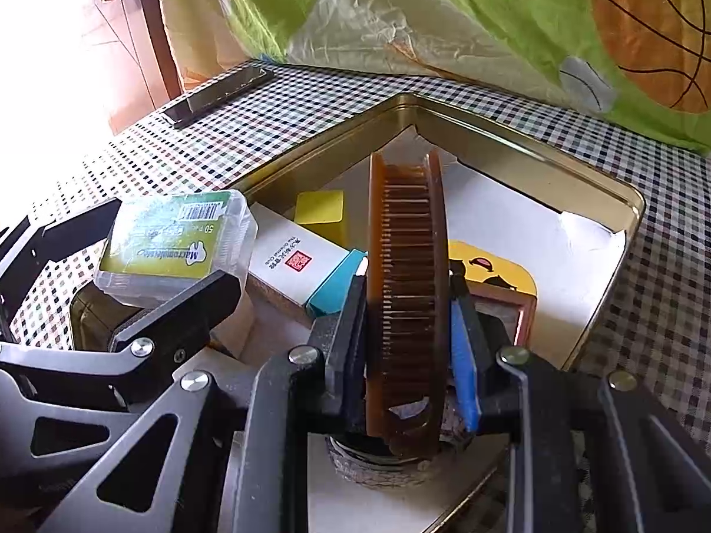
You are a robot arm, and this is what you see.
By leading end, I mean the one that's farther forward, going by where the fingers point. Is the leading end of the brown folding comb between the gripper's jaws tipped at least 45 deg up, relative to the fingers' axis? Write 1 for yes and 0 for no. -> 1
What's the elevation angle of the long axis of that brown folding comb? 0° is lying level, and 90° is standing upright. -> 29 deg
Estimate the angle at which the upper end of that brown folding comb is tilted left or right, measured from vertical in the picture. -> 1 deg right
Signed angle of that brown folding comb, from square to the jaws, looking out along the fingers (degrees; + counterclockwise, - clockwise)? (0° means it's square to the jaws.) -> -1
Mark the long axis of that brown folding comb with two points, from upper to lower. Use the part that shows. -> (409,151) and (404,457)
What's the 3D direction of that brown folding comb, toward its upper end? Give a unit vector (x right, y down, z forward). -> x=0.05, y=-0.99, z=0.13
